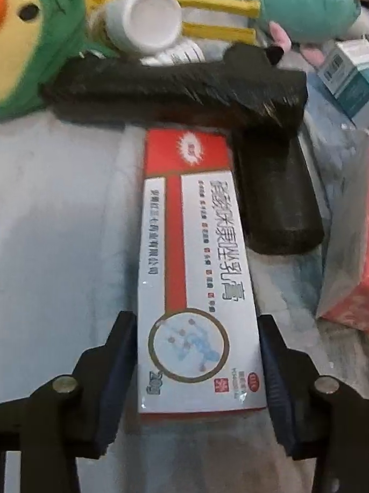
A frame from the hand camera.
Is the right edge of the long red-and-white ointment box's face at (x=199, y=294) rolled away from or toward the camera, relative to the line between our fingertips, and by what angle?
away from the camera by 1 degree
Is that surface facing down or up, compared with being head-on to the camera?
up
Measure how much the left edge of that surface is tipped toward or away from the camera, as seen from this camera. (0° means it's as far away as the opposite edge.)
toward the camera by 4 degrees
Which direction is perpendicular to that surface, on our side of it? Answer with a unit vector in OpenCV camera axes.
x=0.02, y=-0.54, z=-0.84
